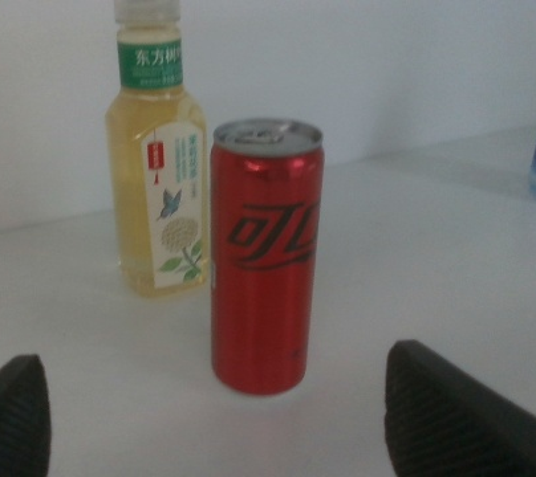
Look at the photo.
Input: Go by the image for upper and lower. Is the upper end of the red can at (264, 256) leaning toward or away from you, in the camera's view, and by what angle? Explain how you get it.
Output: Ends: upper (267, 119); lower (261, 394)
Axis, lower to upper (right, down, forward): x=0.02, y=-0.88, z=-0.48
Result: toward me by 32°
